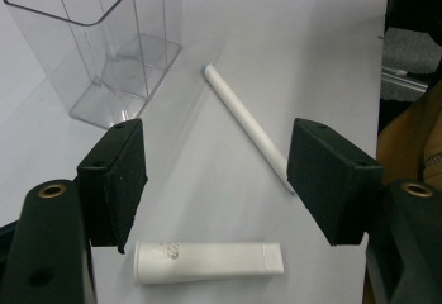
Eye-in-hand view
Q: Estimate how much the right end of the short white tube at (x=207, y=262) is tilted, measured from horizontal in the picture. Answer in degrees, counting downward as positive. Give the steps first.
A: Ends: right (x=282, y=259); left (x=134, y=264)
Result: -2
